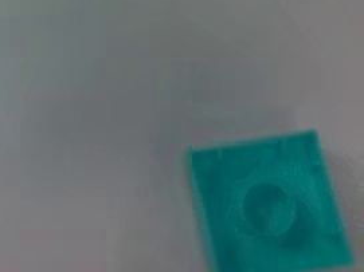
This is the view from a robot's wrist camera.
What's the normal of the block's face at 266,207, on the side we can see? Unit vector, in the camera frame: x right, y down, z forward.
(0.15, -0.14, -0.98)
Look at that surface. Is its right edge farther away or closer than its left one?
farther away
